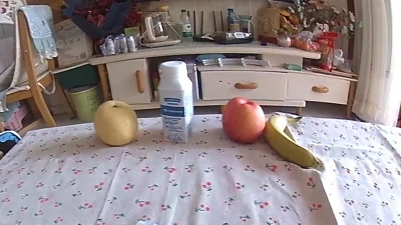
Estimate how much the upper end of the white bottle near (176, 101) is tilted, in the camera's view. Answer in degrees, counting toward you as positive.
17

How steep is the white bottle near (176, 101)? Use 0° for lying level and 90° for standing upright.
84 deg

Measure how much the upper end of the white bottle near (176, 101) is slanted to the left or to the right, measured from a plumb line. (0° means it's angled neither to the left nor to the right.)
right by 2 deg

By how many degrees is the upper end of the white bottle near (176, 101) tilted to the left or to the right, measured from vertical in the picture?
left by 5 deg

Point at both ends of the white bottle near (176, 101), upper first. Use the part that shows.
(172, 60) and (178, 143)

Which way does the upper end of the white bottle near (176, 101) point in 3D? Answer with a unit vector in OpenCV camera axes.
(-0.01, -0.95, -0.32)

